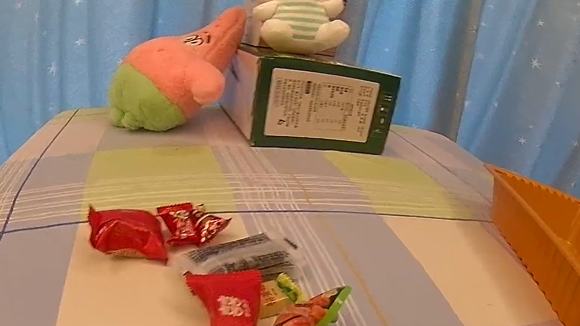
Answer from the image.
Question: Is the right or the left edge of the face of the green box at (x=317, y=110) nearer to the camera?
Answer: left

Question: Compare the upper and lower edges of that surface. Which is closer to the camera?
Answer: upper

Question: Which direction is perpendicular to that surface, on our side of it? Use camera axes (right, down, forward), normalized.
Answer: (0.31, 0.33, -0.89)

